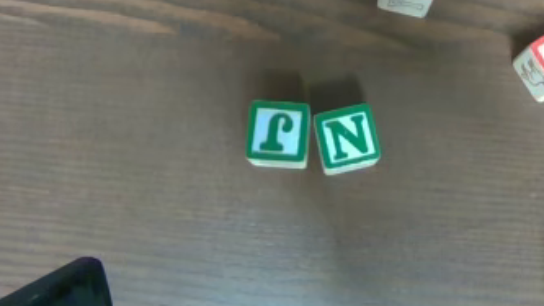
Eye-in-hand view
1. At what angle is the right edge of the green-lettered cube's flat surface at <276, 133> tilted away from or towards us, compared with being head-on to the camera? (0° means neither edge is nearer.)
towards by 6 degrees
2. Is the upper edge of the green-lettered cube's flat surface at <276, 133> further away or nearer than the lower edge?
further away
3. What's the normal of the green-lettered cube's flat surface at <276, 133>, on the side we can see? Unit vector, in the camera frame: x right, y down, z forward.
(-0.10, -0.14, -0.98)
